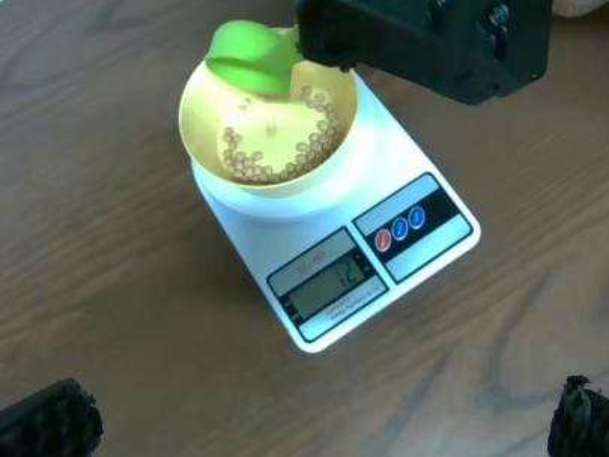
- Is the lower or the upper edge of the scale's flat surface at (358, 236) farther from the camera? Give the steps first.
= Normal (right, down, forward): [-0.10, -0.26, -0.96]
Result: upper
